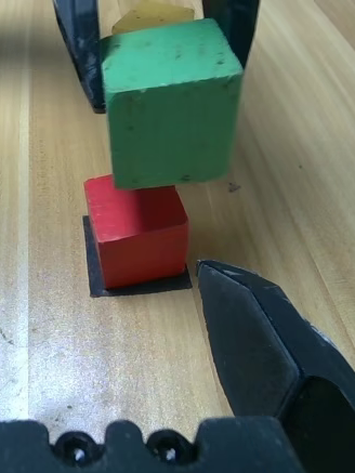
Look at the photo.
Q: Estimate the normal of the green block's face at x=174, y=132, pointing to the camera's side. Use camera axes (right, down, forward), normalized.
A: [0.13, 0.72, -0.68]
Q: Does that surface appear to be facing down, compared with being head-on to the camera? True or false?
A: True
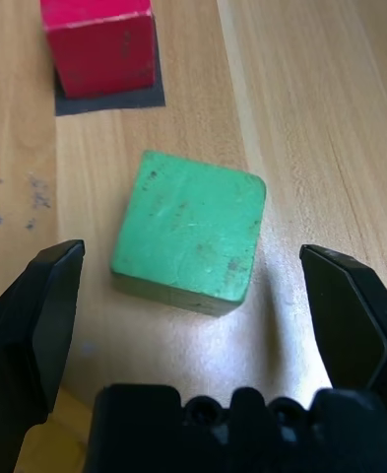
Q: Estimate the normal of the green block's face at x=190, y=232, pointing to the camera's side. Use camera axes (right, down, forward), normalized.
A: [0.04, -0.33, -0.94]
